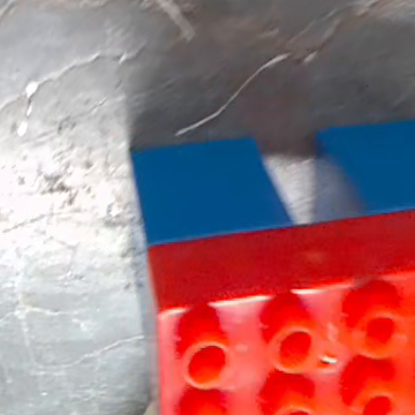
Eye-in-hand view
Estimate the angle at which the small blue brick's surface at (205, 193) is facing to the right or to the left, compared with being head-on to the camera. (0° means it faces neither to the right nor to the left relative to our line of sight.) 6 degrees left
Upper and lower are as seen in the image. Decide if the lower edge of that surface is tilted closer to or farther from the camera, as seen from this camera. Closer
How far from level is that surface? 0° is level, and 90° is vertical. 89 degrees
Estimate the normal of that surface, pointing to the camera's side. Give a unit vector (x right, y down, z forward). x=-0.05, y=-0.85, z=-0.53
